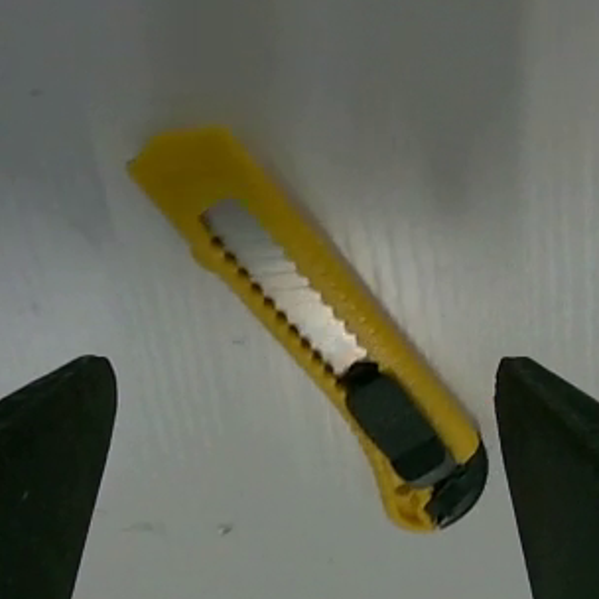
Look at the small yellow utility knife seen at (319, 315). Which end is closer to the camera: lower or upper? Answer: upper
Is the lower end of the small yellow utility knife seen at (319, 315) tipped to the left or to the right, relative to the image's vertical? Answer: right
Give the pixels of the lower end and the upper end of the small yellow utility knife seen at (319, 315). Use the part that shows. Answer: (475, 505) and (166, 127)
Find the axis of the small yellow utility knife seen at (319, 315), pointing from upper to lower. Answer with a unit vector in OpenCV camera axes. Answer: (0.60, 0.73, 0.34)
